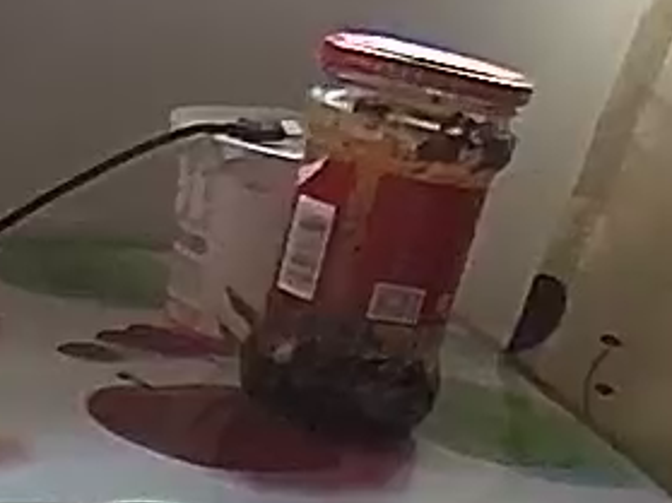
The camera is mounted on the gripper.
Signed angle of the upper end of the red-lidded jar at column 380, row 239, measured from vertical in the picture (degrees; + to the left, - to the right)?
-17
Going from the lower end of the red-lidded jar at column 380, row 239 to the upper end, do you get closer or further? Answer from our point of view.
closer
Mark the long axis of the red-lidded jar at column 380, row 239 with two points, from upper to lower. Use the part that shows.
column 440, row 49 and column 324, row 432
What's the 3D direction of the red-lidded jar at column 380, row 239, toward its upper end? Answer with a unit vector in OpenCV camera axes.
x=0.24, y=-0.95, z=-0.19
